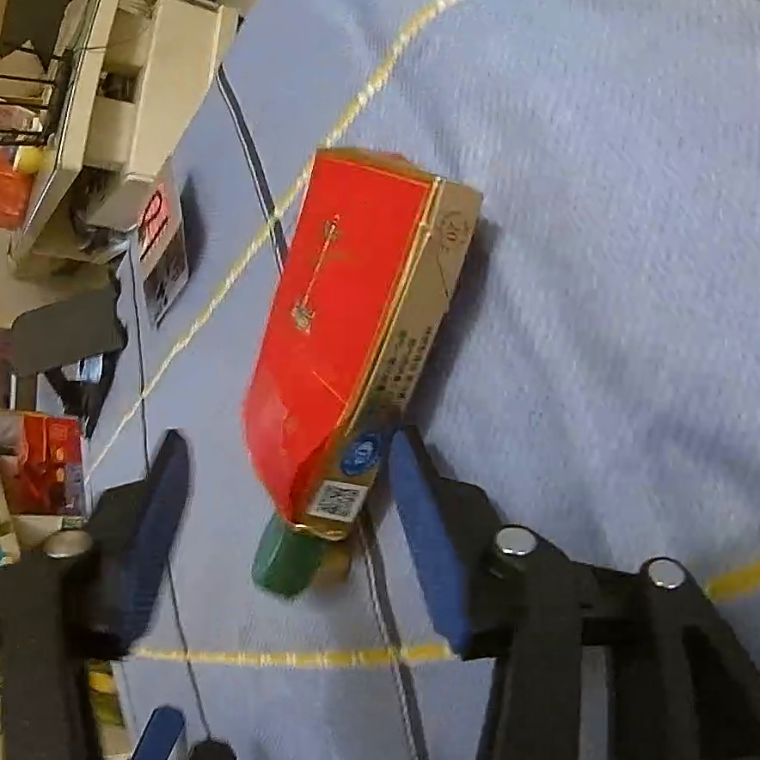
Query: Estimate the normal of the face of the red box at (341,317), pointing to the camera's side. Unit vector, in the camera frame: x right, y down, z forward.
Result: (-0.72, -0.07, -0.69)
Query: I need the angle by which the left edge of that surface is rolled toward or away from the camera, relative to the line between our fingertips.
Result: 56° away
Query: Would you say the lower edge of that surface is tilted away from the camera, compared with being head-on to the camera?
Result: no
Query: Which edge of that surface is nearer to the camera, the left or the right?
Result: right
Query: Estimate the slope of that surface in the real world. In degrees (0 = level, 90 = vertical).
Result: 2°
